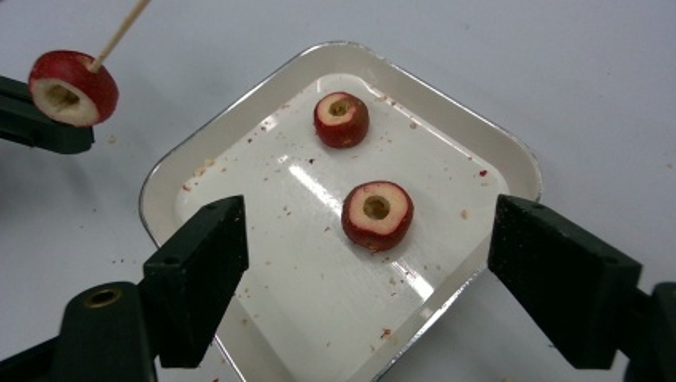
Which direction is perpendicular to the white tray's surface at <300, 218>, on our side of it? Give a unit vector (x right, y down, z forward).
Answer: (-0.18, -0.46, -0.87)
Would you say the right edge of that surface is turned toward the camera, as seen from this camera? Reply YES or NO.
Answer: YES
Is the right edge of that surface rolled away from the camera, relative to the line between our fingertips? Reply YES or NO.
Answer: NO
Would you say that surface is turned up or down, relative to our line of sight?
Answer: up
